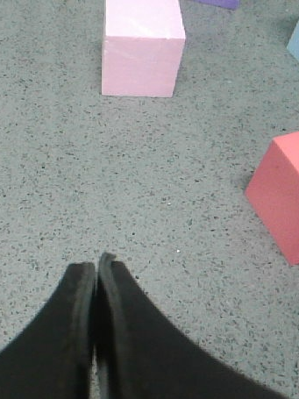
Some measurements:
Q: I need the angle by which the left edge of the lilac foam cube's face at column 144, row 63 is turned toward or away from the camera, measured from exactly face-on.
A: toward by 3 degrees
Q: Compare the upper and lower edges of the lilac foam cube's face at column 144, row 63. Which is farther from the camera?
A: lower
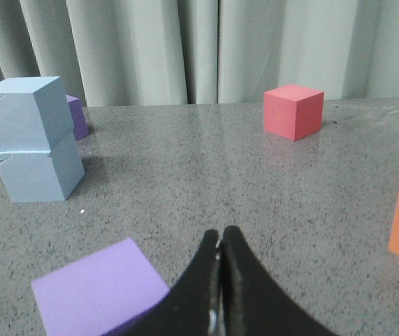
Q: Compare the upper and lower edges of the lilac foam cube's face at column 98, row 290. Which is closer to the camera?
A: lower
